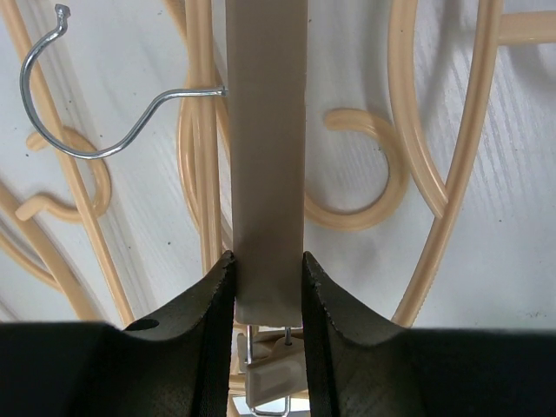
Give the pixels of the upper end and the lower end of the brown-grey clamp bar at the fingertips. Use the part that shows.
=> x=268, y=0 and x=269, y=326
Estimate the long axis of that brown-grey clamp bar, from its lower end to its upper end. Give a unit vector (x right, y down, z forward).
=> x=0.01, y=-0.97, z=-0.26
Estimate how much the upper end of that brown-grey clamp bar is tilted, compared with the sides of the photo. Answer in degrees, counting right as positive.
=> 0
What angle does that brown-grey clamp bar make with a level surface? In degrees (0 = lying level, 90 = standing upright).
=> 8 degrees
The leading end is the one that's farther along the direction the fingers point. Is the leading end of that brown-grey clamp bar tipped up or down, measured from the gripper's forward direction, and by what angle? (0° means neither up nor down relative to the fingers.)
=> Up by 55 degrees
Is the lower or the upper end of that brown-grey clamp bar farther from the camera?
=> Lower
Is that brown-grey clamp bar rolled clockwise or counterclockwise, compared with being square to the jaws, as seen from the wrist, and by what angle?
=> 0 degrees
